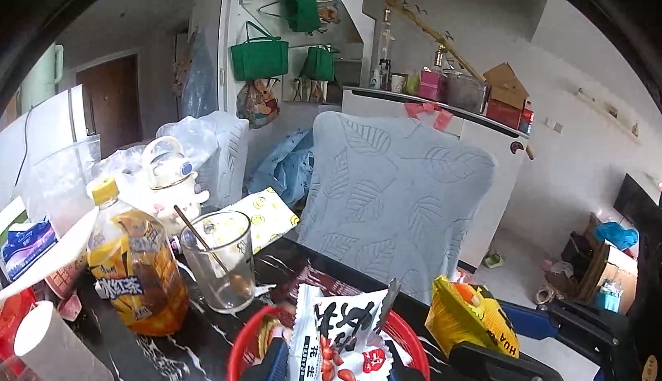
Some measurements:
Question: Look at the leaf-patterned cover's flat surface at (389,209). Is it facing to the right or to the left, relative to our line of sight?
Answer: left

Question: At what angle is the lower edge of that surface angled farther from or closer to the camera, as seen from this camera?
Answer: 3 degrees closer

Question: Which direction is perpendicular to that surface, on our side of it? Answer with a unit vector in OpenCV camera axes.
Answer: (-0.41, -0.10, -0.91)

